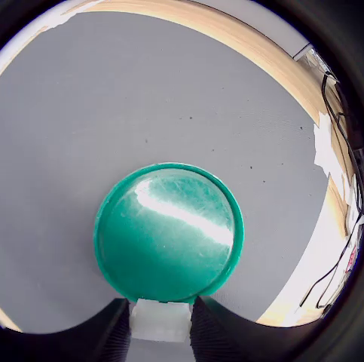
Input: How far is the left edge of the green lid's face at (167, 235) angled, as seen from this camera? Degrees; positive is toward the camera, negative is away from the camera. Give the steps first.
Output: Normal (right, down, forward): [0.13, -0.09, -0.99]
Result: 4
